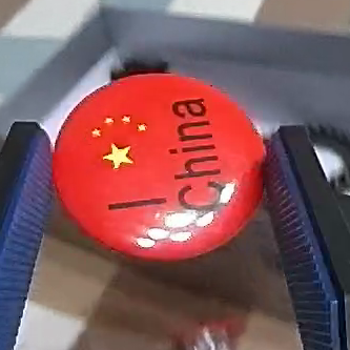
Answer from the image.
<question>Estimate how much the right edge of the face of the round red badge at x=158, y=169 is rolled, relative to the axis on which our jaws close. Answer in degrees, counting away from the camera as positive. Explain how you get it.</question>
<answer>Normal (right, down, forward): (0.09, -0.43, -0.90)
Line between the fingertips: (1.00, 0.00, 0.02)
Result: 4</answer>
